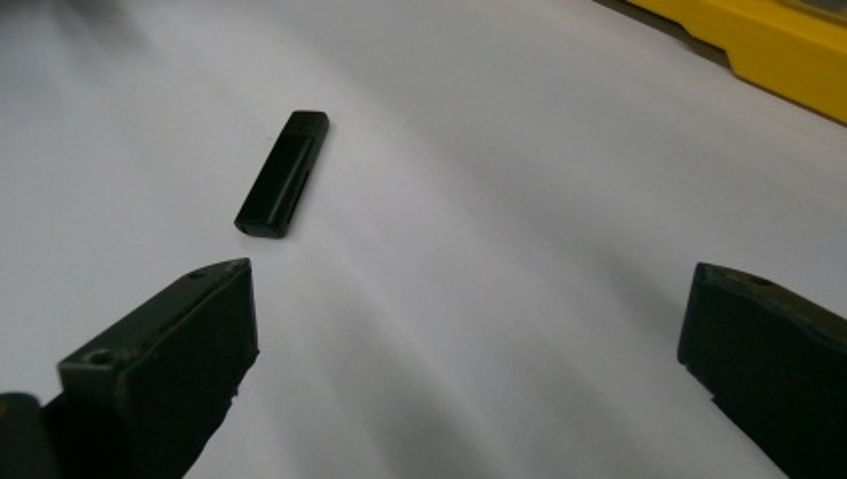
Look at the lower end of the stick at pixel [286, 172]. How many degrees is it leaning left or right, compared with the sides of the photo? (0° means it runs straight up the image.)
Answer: 25° left.
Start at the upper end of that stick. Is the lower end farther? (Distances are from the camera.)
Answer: No.
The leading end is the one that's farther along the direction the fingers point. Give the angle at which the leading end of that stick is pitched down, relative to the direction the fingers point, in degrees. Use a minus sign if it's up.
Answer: -41
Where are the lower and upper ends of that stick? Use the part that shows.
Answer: [256, 237] and [316, 108]
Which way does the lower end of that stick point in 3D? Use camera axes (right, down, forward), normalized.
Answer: (-0.18, 0.83, -0.52)
